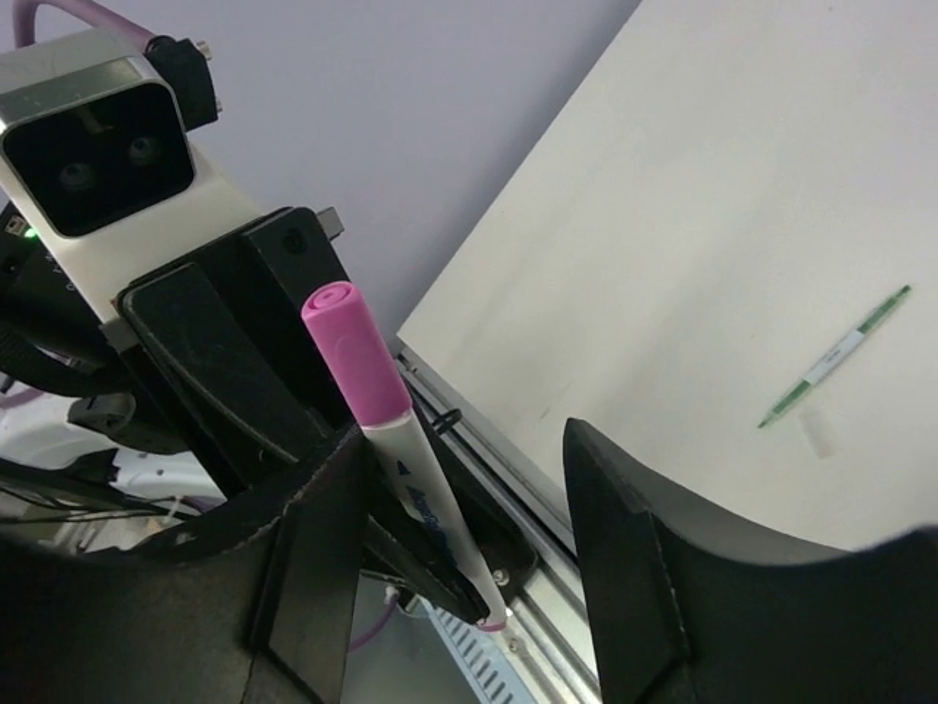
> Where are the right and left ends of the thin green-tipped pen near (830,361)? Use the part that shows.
(910,286) and (759,428)
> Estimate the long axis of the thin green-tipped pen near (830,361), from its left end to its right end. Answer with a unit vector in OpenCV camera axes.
(0.67, -0.72, -0.18)
